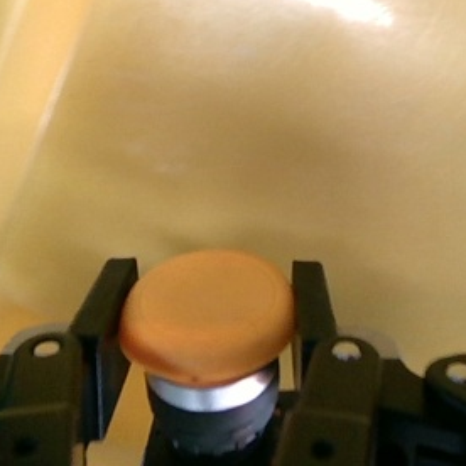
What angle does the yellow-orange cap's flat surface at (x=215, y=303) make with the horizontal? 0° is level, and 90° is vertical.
75°.
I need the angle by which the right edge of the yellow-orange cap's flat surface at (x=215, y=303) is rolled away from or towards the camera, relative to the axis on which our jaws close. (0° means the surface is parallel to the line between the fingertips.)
0°.
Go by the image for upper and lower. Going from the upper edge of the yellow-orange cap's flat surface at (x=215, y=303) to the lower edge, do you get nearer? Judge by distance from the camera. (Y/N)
Y
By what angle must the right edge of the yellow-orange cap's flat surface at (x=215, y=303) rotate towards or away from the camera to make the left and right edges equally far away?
Turn it away from the camera by 3°.
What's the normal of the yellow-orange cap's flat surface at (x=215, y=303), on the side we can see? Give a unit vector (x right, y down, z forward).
(-0.02, -0.84, -0.55)
